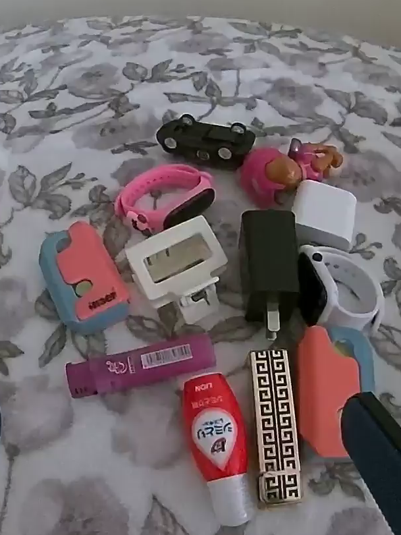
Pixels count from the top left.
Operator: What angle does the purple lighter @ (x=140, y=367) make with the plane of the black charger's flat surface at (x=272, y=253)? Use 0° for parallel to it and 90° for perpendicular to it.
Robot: 0°.
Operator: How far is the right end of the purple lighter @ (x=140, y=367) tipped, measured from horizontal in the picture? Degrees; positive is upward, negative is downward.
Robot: 14
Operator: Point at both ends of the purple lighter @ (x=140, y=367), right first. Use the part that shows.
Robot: (x=213, y=348) and (x=68, y=384)
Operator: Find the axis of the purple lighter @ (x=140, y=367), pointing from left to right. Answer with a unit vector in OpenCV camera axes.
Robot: [0.96, -0.24, 0.15]
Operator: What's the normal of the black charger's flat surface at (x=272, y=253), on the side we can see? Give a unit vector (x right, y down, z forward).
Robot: [0.01, -0.47, -0.88]
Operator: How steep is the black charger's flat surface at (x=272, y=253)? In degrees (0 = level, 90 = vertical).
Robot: 7°.
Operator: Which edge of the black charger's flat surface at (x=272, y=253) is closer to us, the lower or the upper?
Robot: Lower.
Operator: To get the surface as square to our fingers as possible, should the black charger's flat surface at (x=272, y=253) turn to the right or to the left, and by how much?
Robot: Turn it 6° right.
